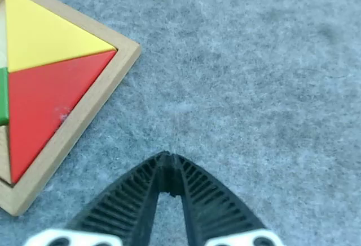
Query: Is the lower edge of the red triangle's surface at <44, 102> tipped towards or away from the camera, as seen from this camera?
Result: Towards the camera
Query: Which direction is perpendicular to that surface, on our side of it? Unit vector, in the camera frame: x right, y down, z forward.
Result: (-0.03, -0.24, -0.97)
